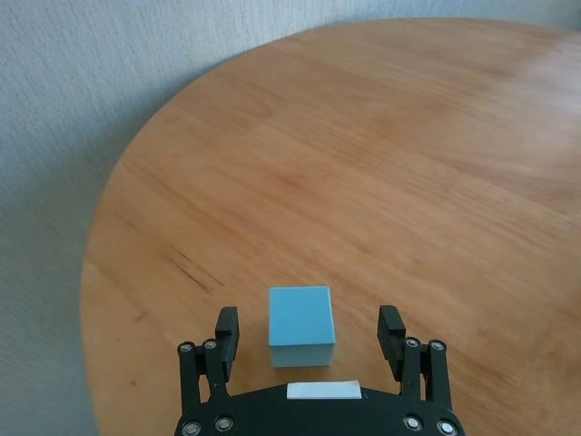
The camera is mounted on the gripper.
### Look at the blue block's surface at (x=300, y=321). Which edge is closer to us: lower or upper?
The lower edge.

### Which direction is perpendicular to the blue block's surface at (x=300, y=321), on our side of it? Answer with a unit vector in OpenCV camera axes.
[-0.02, -0.65, -0.76]

